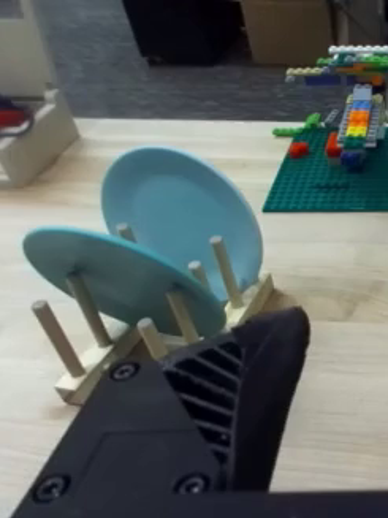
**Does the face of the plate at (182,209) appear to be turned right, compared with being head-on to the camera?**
no

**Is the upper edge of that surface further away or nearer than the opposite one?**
nearer

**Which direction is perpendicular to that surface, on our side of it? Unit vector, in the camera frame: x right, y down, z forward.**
x=-0.51, y=0.46, z=-0.72

